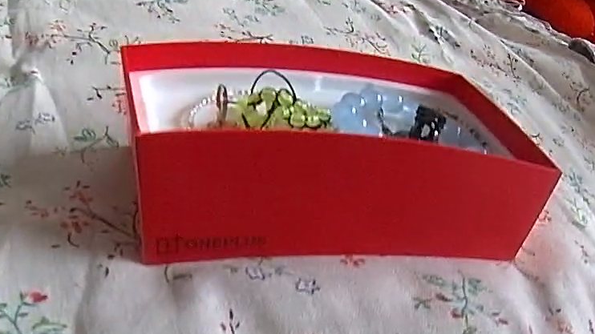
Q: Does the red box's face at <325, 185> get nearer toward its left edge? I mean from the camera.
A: yes
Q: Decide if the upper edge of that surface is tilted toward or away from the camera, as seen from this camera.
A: toward
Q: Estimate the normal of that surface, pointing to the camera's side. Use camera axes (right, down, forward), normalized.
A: x=0.29, y=0.52, z=-0.81
